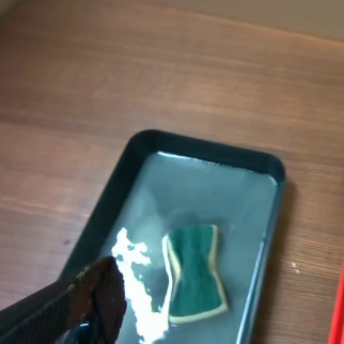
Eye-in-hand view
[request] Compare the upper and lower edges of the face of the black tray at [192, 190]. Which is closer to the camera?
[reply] lower
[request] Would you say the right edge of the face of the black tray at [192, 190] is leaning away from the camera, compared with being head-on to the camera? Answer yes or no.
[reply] no
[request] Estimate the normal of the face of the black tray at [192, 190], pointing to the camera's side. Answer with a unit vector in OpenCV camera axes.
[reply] (-0.20, -0.45, -0.87)
